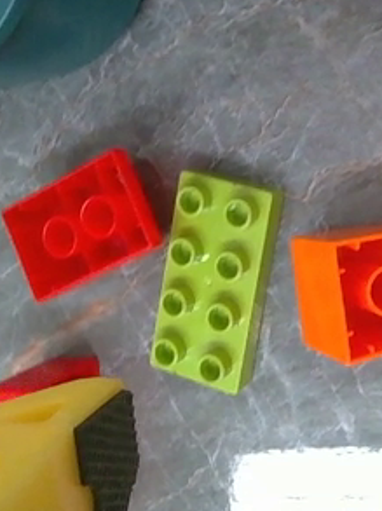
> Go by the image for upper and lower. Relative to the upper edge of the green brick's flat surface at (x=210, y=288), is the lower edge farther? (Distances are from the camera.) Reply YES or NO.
YES
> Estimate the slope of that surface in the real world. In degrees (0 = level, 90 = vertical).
1°
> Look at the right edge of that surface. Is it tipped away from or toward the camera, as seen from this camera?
toward
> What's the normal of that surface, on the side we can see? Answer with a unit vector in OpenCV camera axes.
[-0.51, 0.16, -0.84]
